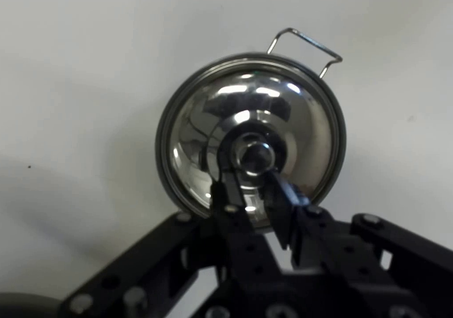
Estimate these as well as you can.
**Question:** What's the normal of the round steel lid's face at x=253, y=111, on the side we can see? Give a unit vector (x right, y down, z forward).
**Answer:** x=0.04, y=0.32, z=-0.95

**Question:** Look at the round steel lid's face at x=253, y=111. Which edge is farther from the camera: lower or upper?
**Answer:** The lower edge

